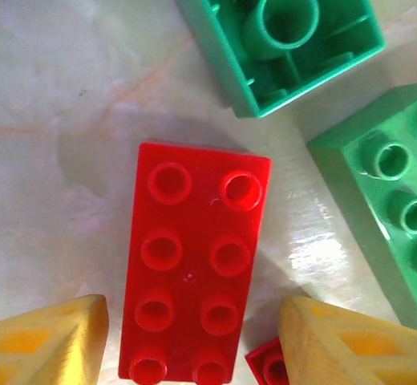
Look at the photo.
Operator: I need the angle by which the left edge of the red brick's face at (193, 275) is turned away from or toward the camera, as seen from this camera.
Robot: 3° toward
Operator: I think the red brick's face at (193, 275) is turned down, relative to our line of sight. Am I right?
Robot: yes
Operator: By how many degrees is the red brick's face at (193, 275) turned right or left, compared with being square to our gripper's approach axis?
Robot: 3° right
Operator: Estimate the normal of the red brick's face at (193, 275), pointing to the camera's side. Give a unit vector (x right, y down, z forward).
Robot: (0.09, 0.22, -0.97)
